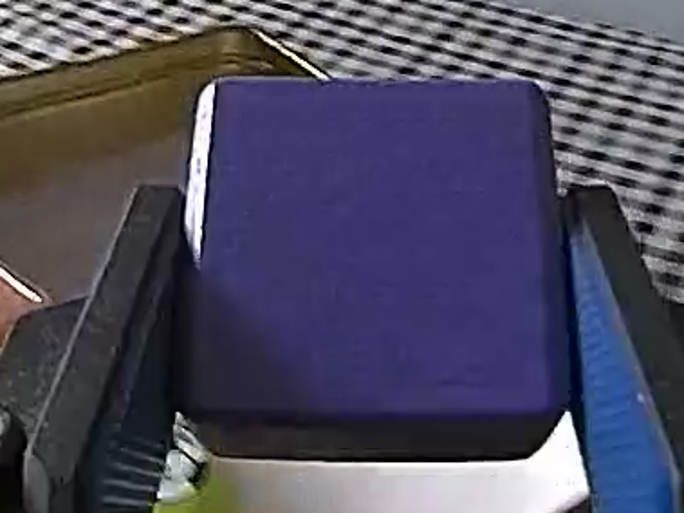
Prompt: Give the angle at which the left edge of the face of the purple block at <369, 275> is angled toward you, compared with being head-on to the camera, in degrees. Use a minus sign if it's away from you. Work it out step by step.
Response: Normal (right, down, forward): x=-0.03, y=-0.33, z=-0.94
Result: 0

